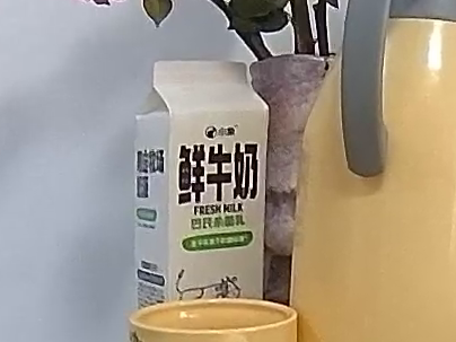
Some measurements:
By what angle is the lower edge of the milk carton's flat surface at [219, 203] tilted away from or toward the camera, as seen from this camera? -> Away from the camera by 2 degrees.
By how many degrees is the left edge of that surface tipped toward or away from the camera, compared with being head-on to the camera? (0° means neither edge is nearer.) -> Toward the camera by 23 degrees.
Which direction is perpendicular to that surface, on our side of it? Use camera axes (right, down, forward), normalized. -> [0.40, 0.00, -0.92]
